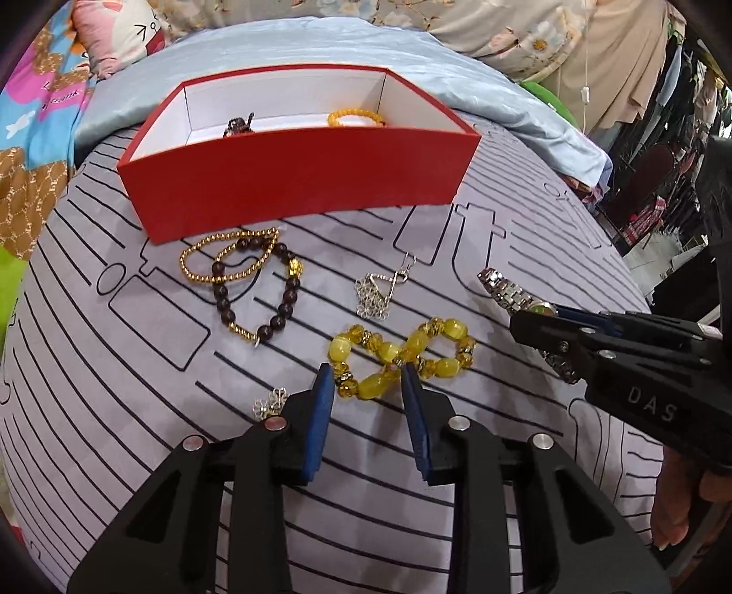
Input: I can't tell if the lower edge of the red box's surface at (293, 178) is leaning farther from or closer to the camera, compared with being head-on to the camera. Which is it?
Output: farther
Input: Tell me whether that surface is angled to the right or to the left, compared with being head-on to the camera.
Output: right
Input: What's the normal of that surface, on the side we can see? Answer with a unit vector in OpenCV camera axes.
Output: [0.30, 0.85, -0.43]
